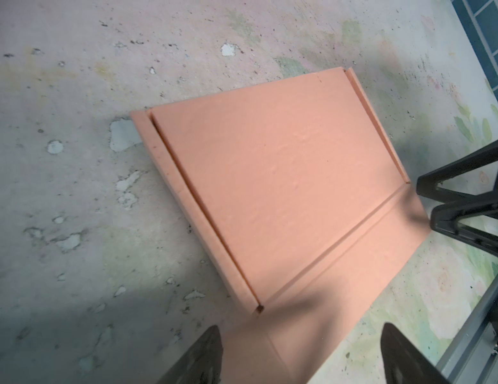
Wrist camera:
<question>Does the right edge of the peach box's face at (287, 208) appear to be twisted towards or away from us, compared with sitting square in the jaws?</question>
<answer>away</answer>
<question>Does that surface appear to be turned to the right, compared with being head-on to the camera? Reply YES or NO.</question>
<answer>YES</answer>
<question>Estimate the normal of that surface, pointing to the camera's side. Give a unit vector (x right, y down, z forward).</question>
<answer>[0.24, -0.32, -0.92]</answer>
